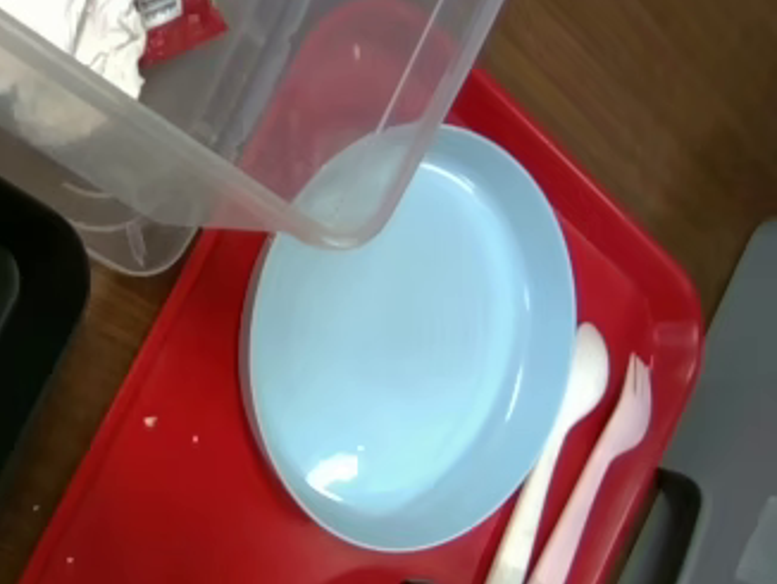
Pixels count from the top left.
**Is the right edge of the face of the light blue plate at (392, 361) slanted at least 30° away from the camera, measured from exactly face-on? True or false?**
true

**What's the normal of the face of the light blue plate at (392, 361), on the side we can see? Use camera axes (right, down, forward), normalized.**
[0.71, 0.03, -0.71]

